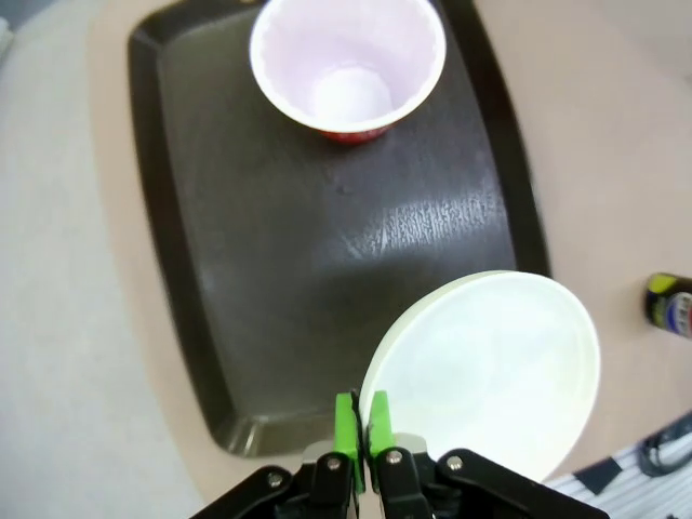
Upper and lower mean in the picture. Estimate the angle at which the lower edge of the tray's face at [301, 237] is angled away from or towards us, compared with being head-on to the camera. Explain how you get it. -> Normal (right, down, forward): [-0.05, 0.07, -1.00]
Result: 1 degree away.
